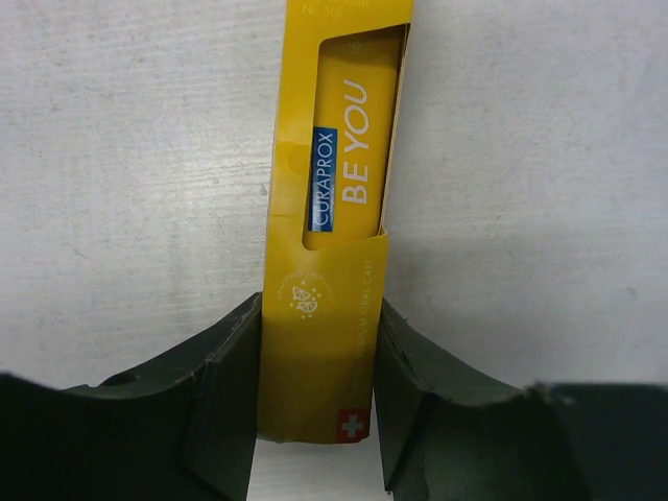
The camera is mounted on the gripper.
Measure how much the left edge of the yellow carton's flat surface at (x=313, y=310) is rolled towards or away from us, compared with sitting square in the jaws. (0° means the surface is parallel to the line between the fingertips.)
Towards us by 4 deg.

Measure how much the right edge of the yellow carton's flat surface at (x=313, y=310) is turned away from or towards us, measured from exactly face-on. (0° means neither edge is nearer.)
0 deg.

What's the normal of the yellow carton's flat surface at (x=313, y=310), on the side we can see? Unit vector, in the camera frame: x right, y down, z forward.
[0.05, 0.07, -1.00]

